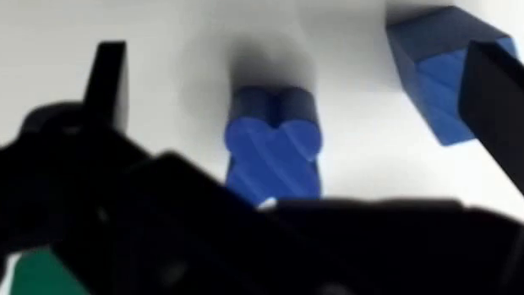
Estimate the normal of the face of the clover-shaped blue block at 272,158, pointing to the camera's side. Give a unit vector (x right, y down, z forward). [0.01, 0.37, -0.93]
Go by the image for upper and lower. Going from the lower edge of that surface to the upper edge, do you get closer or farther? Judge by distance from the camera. Closer.
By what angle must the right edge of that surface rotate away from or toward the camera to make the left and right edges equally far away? Turn it 1 degree toward the camera.
